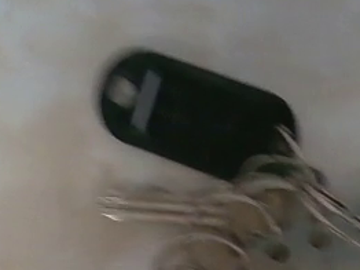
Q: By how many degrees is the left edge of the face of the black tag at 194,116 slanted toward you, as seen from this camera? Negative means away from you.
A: -6
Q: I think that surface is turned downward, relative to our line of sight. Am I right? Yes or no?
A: No
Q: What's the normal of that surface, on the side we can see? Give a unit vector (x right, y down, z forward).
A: (-0.13, -0.11, -0.99)
